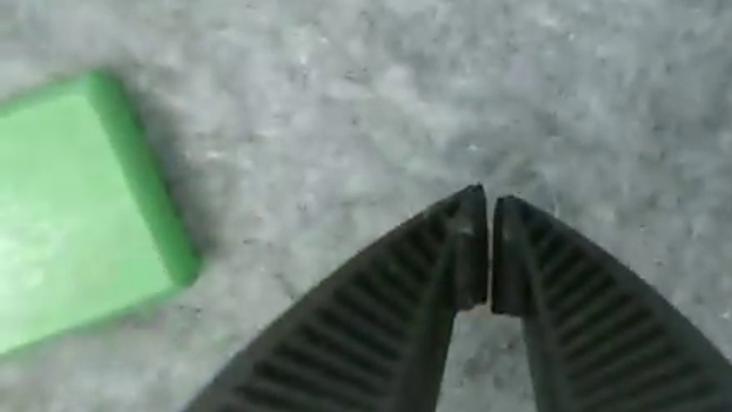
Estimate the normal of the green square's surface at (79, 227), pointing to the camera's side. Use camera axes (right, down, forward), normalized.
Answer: (-0.07, 0.19, -0.98)
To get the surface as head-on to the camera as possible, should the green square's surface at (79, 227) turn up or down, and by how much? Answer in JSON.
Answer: {"turn": "up", "degrees": 12}
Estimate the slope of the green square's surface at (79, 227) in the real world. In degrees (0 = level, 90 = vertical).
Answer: 2°
